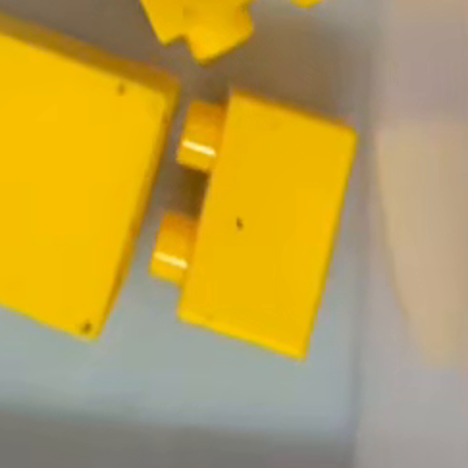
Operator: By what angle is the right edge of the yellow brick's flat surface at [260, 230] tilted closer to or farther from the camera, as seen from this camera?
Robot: farther by 2°
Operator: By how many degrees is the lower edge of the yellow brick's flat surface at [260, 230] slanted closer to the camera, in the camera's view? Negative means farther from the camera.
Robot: -9
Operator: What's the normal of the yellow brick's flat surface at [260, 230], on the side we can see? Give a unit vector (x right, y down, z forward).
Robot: x=0.01, y=0.16, z=-0.99
